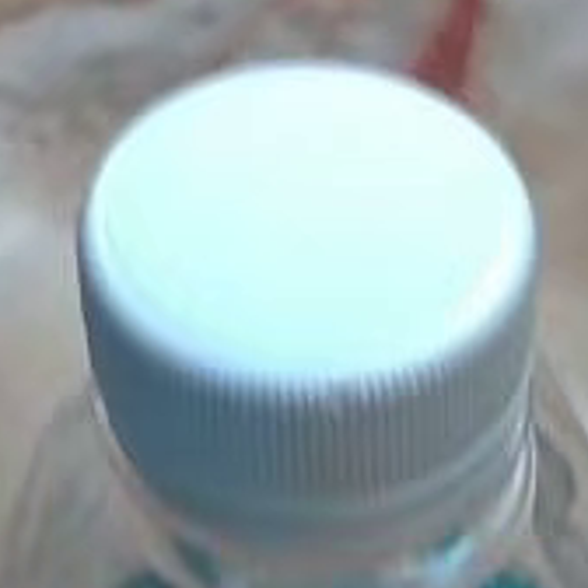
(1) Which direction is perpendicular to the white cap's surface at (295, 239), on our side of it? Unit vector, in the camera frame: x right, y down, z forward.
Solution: (0.00, -0.63, -0.78)
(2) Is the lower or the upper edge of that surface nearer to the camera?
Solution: the lower edge
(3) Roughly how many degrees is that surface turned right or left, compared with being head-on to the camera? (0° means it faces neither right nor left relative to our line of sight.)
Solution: 0 degrees
